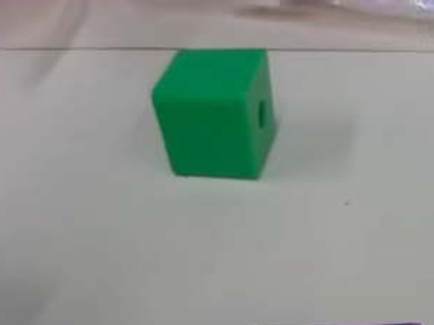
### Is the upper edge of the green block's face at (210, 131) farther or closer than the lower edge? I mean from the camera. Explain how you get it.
Normal (right, down, forward): x=-0.28, y=0.44, z=-0.85
Result: Closer

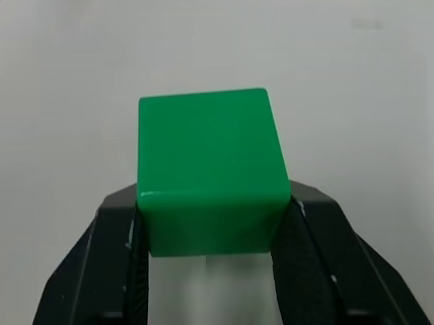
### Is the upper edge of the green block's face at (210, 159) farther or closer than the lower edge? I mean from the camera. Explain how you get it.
Normal (right, down, forward): x=0.03, y=-0.63, z=-0.78
Result: Farther

